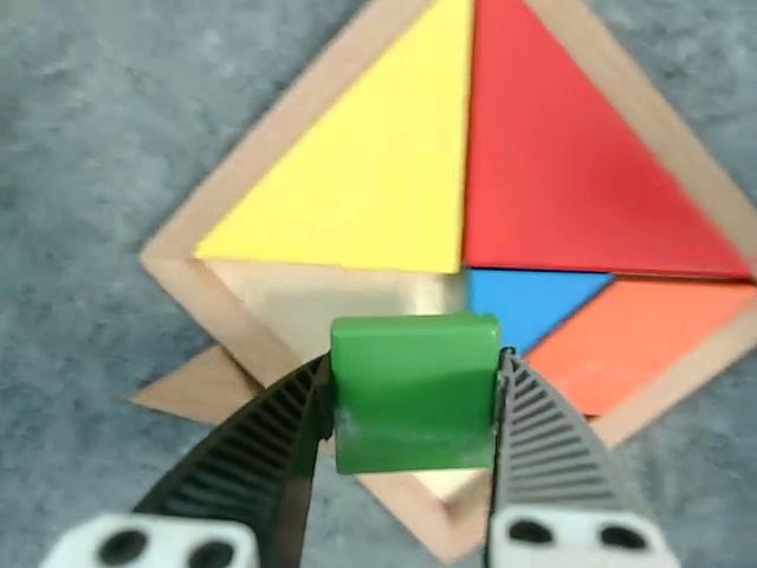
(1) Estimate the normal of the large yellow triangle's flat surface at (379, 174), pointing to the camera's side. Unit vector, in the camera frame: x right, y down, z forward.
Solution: [-0.14, 0.24, -0.96]
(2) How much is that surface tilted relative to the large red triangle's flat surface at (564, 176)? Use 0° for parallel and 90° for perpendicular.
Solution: 2°
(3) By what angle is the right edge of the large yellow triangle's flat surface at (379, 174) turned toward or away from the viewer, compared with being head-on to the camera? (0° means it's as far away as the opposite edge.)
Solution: 8° toward the viewer
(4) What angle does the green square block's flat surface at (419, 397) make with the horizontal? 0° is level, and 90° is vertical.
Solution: 5°
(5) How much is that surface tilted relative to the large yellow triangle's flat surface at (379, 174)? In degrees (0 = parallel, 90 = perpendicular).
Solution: 6°
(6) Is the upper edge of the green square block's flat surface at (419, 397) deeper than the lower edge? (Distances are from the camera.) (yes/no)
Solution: No
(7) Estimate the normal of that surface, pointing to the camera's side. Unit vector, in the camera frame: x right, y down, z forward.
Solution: [-0.06, 0.29, -0.96]
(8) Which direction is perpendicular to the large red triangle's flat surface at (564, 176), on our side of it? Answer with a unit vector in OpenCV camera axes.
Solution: [-0.10, 0.22, -0.97]
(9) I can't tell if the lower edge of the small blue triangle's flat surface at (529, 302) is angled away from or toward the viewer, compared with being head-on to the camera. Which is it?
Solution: Away from the viewer
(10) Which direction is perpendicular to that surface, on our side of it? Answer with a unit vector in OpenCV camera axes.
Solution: [-0.13, 0.26, -0.96]
